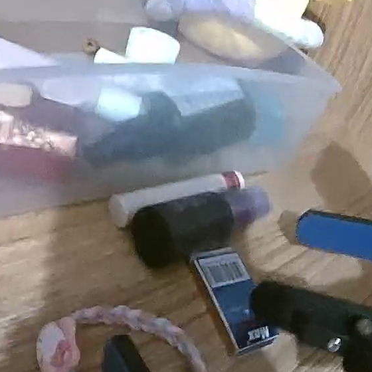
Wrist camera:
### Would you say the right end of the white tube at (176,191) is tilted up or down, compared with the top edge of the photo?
up

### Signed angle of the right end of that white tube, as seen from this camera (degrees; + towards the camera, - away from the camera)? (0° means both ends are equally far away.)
-40

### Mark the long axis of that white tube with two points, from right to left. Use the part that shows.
(243,176) and (108,207)

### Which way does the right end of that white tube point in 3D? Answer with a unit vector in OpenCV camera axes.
[0.75, -0.17, 0.64]

